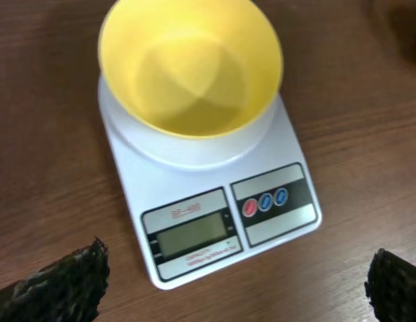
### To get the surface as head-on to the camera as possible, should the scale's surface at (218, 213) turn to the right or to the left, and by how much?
turn it 11 deg to the left

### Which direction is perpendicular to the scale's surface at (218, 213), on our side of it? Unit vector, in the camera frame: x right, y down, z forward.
[0.15, -0.13, -0.98]

